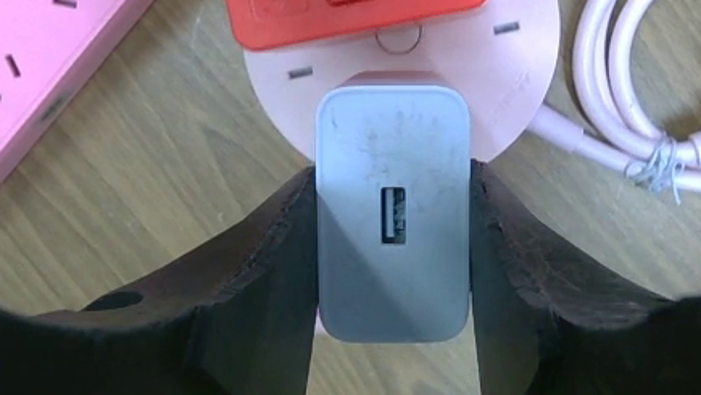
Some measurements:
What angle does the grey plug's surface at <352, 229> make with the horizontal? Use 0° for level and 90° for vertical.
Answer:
6 degrees
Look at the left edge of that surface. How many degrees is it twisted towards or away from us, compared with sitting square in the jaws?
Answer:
Towards us by 1 degree
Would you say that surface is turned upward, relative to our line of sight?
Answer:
No
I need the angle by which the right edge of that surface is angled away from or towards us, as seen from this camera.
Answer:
Towards us by 6 degrees
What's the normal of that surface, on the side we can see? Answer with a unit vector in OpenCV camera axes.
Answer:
x=-0.10, y=0.23, z=-0.97
